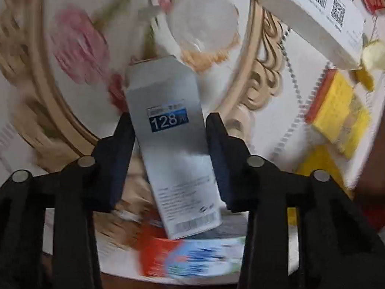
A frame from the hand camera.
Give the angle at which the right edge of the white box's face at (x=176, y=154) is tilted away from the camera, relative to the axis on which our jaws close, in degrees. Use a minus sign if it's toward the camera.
7
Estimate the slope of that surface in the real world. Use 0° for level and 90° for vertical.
5°.
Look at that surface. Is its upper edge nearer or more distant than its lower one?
Nearer.
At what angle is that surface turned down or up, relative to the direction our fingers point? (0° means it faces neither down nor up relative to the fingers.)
16° up.
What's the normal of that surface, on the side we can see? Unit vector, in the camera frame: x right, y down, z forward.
(0.23, 0.35, -0.91)
